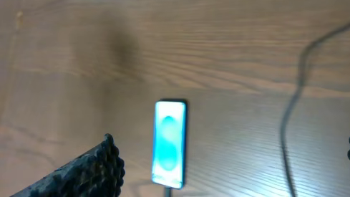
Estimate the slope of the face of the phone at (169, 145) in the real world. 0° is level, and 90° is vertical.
1°
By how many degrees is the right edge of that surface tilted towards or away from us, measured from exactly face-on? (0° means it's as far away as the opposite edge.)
43° towards
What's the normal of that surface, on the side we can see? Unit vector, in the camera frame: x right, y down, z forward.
(-0.67, -0.01, -0.75)
